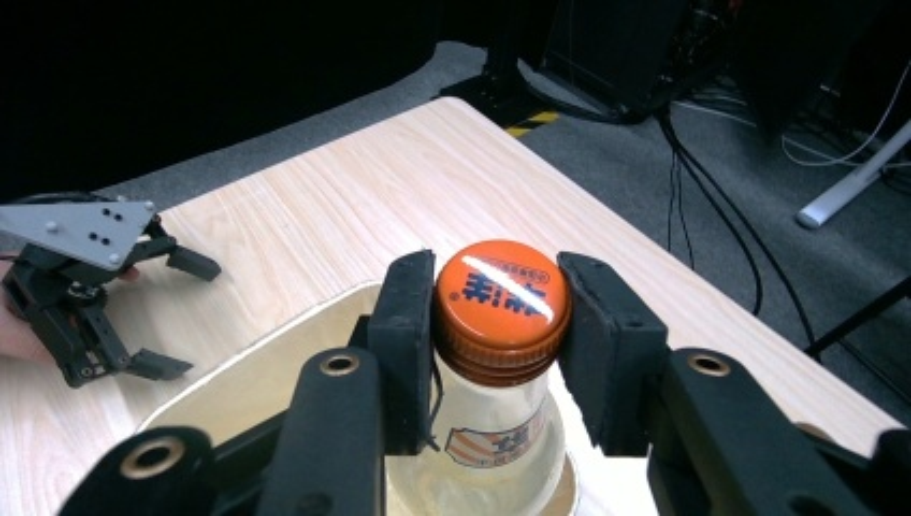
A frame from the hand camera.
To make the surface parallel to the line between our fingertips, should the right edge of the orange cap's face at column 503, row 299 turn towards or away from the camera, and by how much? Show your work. Normal (right, down, forward): x=0.03, y=-0.70, z=-0.71
Line between the fingertips: x=1.00, y=0.01, z=0.01
Result: Turn it towards the camera by 1°
